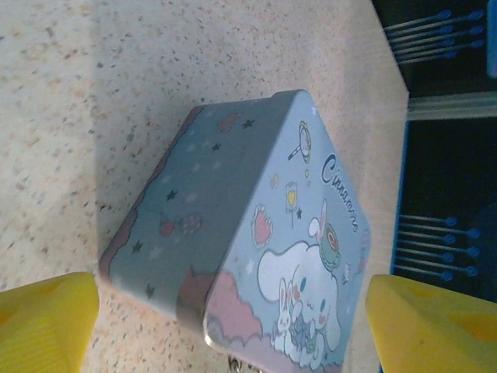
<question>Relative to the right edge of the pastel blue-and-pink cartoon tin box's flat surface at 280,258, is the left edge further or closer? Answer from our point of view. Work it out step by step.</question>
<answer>Normal (right, down, forward): (0.81, 0.07, -0.58)
Result: closer</answer>
